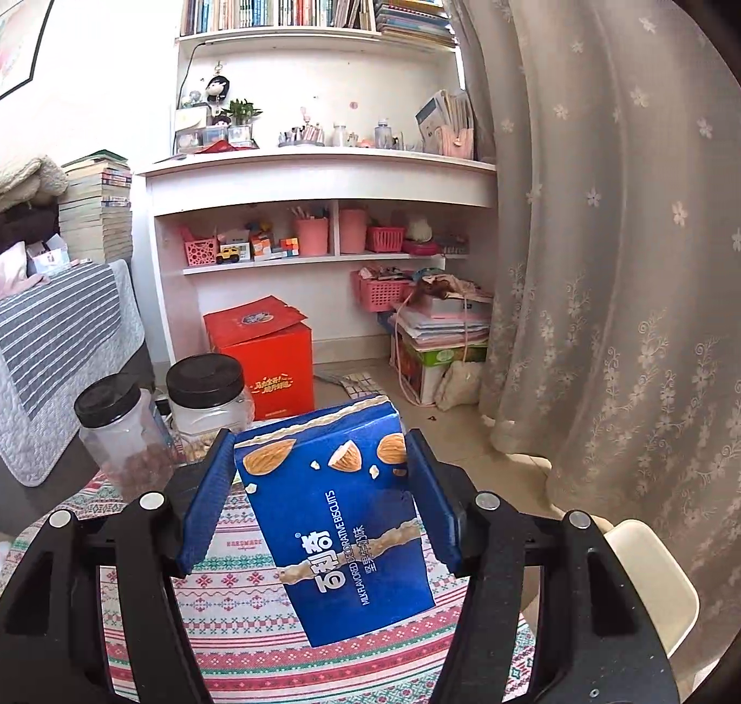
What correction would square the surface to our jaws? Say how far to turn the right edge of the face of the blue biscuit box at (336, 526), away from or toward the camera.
turn it 8° toward the camera
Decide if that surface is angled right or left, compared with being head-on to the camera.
right
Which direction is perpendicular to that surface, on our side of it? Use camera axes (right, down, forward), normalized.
[0.28, -0.10, -0.95]
